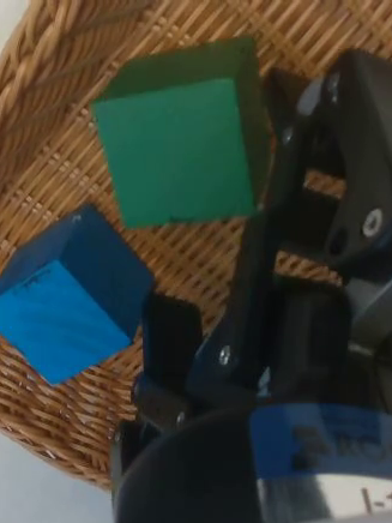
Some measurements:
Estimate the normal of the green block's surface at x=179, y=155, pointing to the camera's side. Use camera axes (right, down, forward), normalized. [-0.24, 0.54, -0.81]
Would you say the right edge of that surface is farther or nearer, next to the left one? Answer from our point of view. nearer
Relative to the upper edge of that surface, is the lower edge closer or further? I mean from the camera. further
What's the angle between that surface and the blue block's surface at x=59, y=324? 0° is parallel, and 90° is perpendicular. 6 degrees
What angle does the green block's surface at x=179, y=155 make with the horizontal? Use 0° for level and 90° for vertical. 5 degrees
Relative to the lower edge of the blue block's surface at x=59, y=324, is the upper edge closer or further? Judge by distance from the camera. closer
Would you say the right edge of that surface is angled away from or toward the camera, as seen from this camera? toward
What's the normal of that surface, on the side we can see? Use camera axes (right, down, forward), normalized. [-0.14, 0.53, -0.83]
